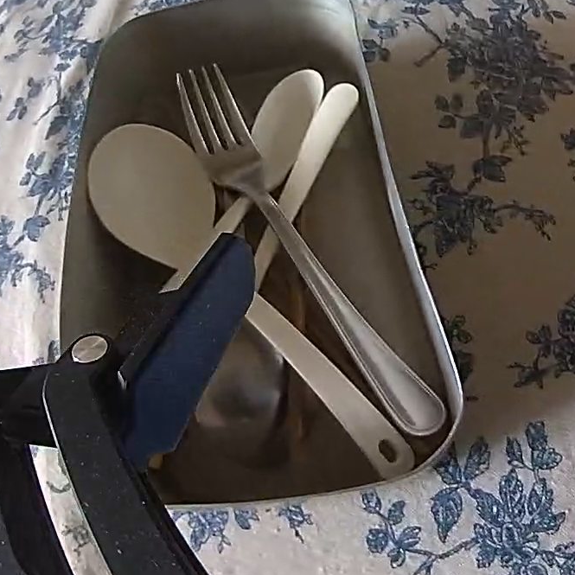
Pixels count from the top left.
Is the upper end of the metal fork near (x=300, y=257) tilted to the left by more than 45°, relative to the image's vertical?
No

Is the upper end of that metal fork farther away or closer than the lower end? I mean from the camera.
Farther away

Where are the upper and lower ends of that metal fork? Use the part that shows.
(x=186, y=69) and (x=437, y=429)

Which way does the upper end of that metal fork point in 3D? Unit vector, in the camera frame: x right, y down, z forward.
[-0.51, -0.77, 0.37]

